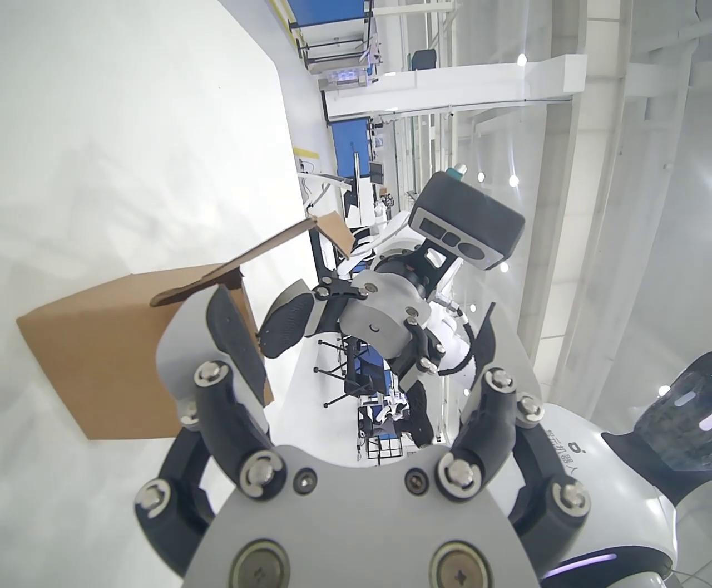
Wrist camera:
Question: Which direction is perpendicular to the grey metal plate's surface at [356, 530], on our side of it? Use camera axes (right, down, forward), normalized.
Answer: x=-0.01, y=-0.78, z=-0.62

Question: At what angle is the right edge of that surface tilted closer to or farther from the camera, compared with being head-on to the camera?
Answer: closer by 1°

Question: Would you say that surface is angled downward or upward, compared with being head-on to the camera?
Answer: up

